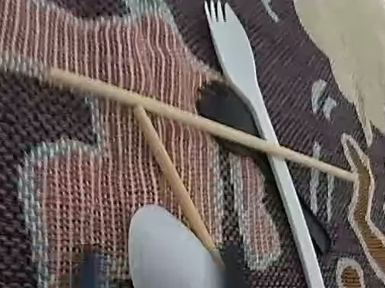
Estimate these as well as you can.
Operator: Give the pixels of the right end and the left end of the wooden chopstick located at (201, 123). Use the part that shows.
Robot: (359, 180) and (43, 69)
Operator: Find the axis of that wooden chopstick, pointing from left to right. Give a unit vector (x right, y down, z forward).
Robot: (0.74, 0.23, 0.63)
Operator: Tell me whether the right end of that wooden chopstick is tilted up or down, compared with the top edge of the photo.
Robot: down
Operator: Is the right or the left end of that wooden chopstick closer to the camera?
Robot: left
